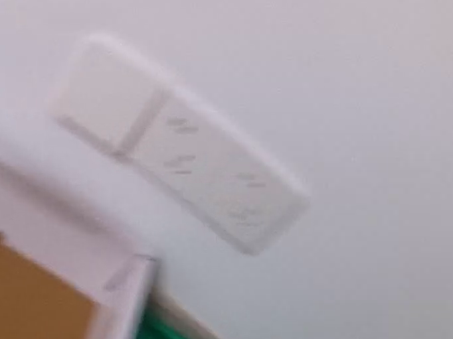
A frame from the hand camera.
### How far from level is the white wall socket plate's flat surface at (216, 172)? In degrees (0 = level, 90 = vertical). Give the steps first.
Normal (right, down, forward): x=-0.06, y=0.38, z=-0.92
Up: x=0.66, y=-0.67, z=-0.34
Result: 88°.

